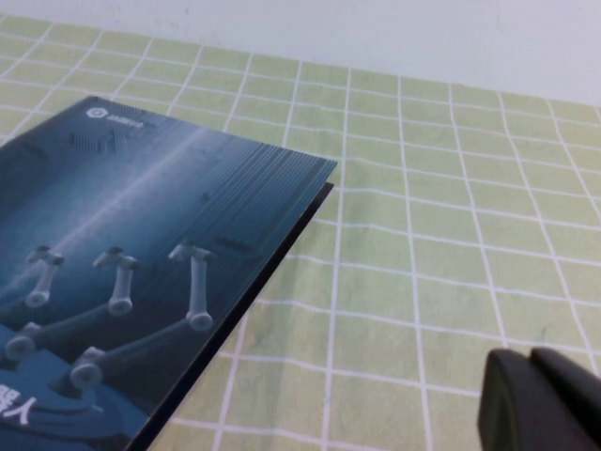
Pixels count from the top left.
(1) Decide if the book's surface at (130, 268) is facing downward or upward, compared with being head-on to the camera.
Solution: Up
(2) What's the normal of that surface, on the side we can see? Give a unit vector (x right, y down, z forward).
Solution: (0.12, -0.77, -0.62)
